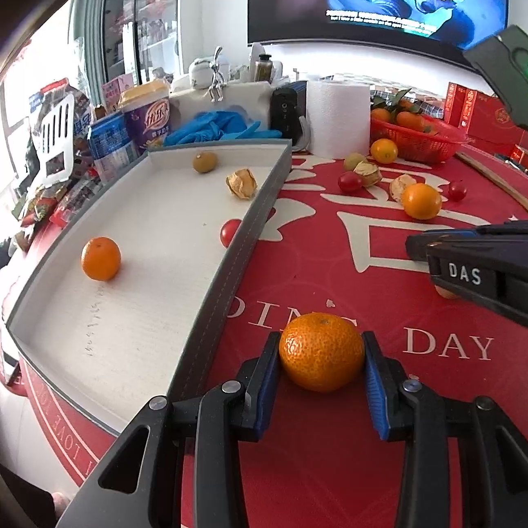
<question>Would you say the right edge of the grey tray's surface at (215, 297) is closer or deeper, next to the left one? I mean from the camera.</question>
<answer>Deeper.</answer>
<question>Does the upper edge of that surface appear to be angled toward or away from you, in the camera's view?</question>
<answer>Toward.</answer>
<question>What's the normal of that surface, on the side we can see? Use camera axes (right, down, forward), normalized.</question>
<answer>[0.96, 0.14, -0.23]</answer>
